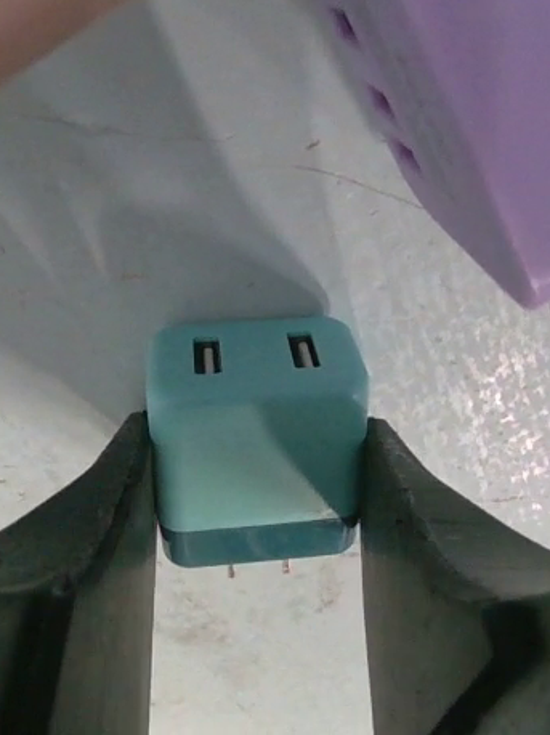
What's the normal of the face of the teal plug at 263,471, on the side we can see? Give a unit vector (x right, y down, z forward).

x=0.13, y=0.49, z=-0.86

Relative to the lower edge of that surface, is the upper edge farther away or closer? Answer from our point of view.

closer

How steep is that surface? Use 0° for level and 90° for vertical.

7 deg

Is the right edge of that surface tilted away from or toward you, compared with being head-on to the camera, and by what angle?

9 deg away from me

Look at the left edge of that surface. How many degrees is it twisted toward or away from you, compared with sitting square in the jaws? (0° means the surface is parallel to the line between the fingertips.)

8 deg toward me

